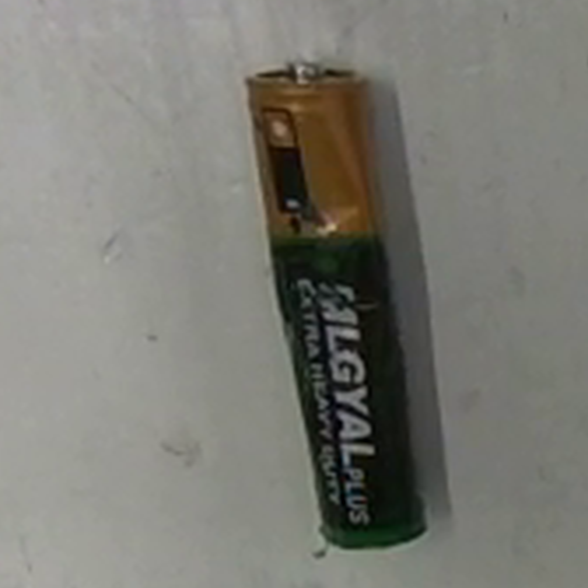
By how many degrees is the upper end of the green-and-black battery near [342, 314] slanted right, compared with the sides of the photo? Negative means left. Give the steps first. Ends: upper [309, 64]; lower [373, 546]
Result: -8
